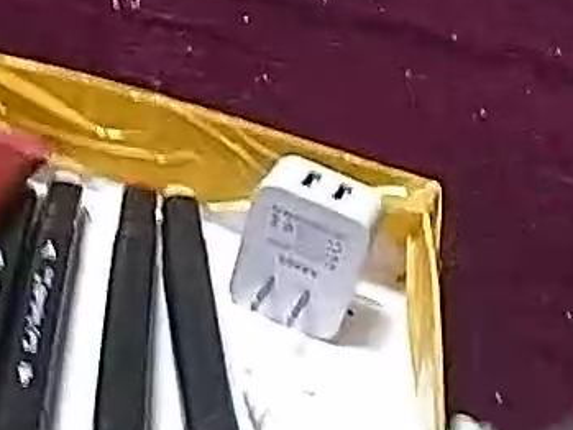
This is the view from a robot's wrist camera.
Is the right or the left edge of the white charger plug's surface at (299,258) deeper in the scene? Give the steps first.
Normal (right, down, forward): (-0.31, 0.40, -0.87)
Result: left

